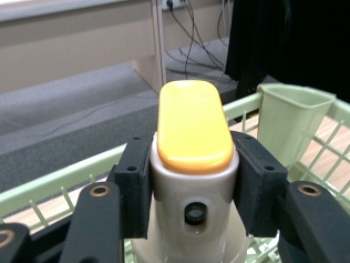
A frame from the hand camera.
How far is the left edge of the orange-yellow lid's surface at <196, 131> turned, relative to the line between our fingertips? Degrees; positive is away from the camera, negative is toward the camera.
0
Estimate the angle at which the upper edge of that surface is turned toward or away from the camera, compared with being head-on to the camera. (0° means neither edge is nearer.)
Away from the camera by 49 degrees
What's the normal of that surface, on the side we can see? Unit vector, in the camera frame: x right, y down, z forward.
(0.00, -0.75, -0.66)
